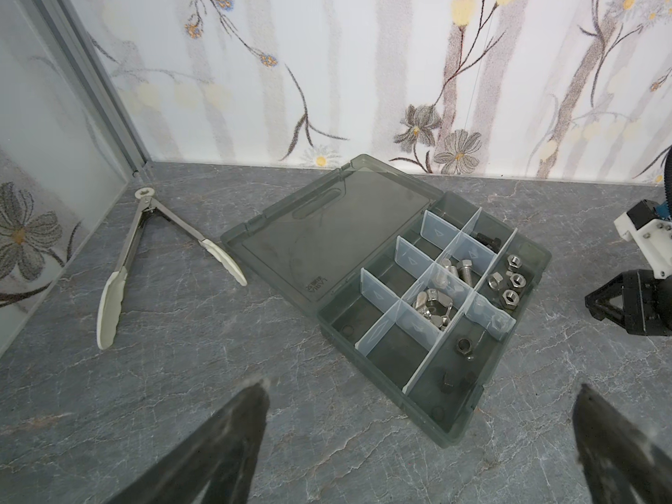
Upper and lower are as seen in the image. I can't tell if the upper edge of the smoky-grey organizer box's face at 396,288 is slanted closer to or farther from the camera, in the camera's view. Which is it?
farther
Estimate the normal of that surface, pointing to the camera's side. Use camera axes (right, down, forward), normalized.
(-0.03, -0.63, -0.78)
